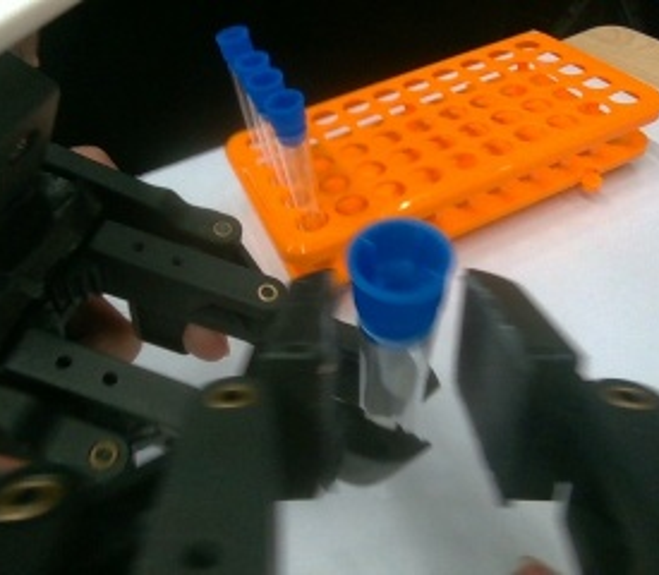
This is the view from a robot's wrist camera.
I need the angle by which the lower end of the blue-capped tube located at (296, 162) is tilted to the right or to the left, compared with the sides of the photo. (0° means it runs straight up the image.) 12 degrees right
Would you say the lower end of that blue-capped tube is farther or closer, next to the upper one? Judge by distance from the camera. Farther
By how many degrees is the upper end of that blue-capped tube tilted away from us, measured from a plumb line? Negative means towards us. -6
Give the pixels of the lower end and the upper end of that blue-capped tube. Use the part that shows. (311, 230) and (280, 89)
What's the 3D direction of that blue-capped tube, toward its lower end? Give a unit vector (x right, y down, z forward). x=0.12, y=0.58, z=0.81
